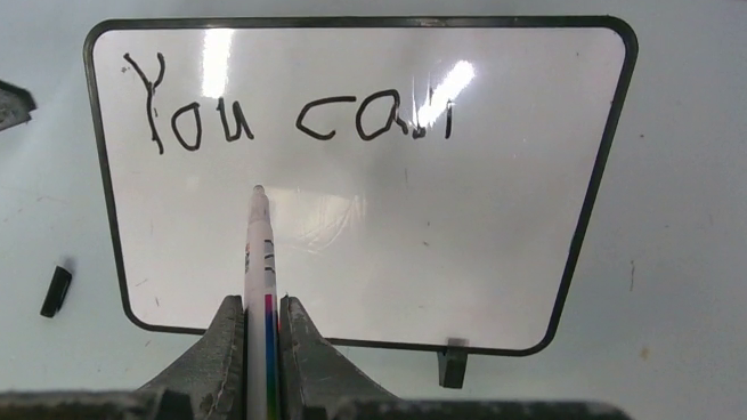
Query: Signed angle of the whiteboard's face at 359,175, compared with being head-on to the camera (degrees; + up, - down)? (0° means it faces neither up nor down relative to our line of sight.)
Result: -17
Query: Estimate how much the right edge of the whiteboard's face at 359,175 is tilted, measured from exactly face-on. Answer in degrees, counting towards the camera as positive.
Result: -2
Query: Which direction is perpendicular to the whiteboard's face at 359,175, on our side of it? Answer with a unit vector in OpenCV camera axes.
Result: [0.06, 0.35, -0.93]
